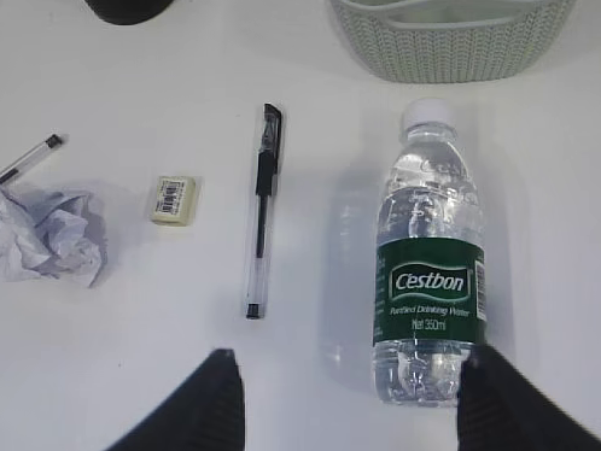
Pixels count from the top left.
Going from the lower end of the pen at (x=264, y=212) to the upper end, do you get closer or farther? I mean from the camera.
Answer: Farther.
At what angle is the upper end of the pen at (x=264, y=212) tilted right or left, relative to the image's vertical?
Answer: Right by 5 degrees.
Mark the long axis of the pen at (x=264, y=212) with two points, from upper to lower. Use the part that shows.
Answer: (x=273, y=104) and (x=254, y=319)
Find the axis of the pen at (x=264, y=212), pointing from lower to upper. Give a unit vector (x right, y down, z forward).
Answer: [0.07, -0.96, 0.26]
